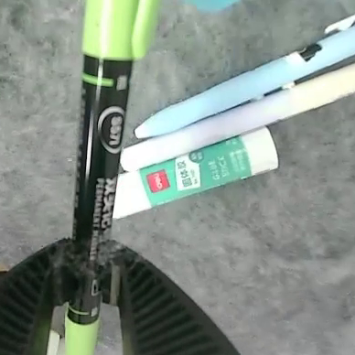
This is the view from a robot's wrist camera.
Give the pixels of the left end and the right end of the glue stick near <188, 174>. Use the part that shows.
<108, 200> and <275, 146>
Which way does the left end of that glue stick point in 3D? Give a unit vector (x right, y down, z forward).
[-0.95, 0.31, 0.09]
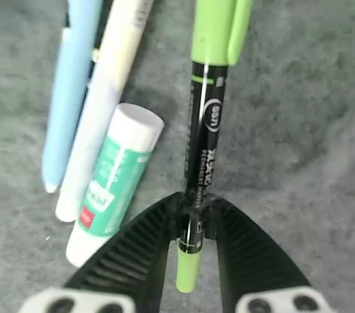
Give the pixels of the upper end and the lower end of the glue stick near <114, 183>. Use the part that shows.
<146, 109> and <78, 267>
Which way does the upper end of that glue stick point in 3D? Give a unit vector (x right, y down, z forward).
[0.41, -0.82, -0.41]
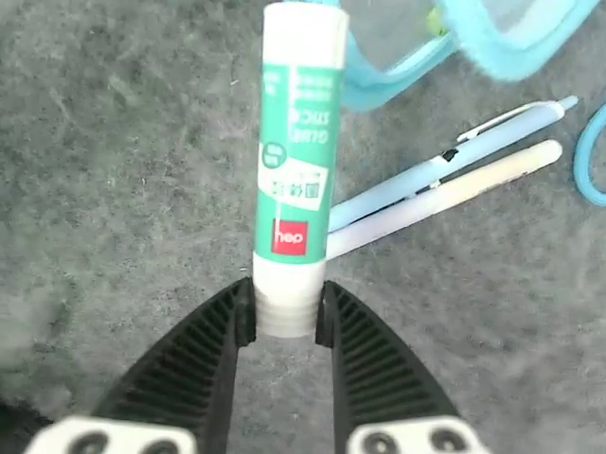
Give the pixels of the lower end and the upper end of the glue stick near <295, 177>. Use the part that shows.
<283, 336> and <308, 2>
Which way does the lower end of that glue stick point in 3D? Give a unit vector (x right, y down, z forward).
[-0.08, 0.93, 0.35]
